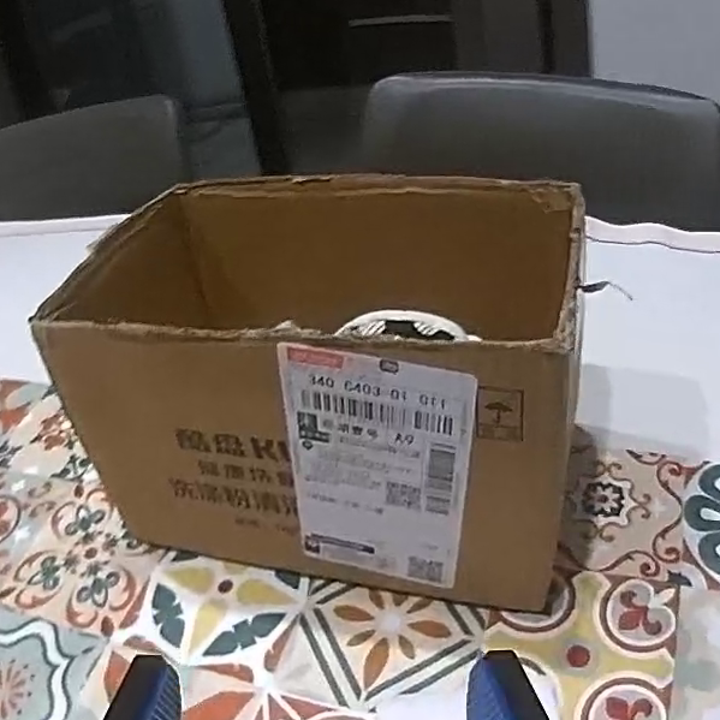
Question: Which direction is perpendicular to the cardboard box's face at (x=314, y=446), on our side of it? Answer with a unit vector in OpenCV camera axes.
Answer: (-0.30, 0.59, -0.75)

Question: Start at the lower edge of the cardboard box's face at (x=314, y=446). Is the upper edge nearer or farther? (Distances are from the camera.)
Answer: nearer

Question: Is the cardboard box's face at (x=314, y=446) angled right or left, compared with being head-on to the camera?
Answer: left

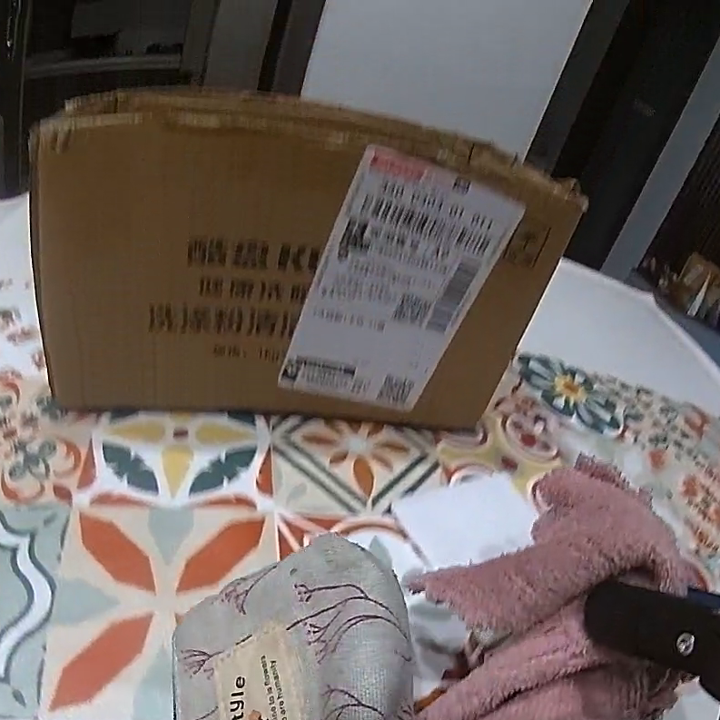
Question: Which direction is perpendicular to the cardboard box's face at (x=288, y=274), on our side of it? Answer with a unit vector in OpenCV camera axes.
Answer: (0.15, 0.56, -0.82)

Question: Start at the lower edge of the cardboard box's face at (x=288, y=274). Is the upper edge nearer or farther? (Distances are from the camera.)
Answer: nearer

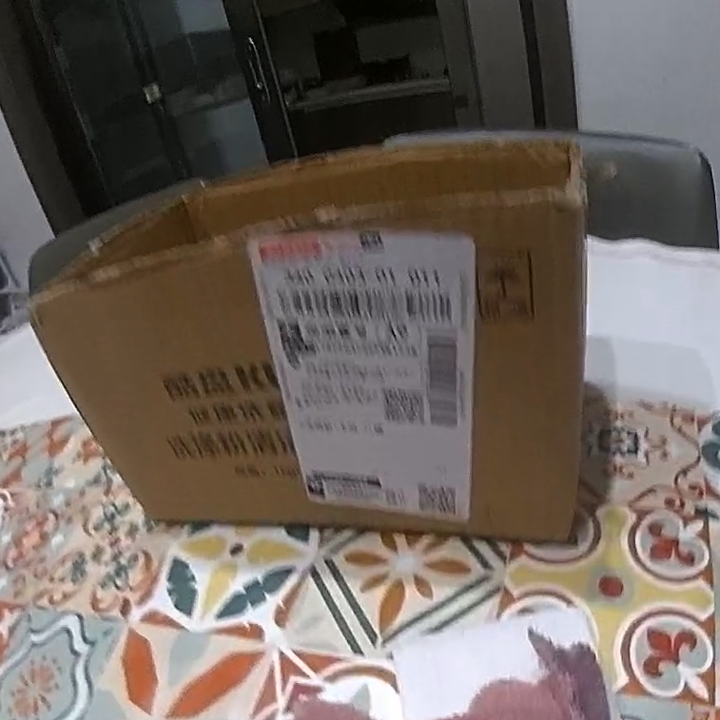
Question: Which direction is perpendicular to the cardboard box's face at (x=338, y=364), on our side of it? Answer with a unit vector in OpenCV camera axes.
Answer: (-0.30, 0.52, -0.80)

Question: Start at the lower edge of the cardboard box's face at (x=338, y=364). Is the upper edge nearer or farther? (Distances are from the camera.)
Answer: nearer

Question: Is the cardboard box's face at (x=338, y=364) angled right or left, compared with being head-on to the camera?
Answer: left

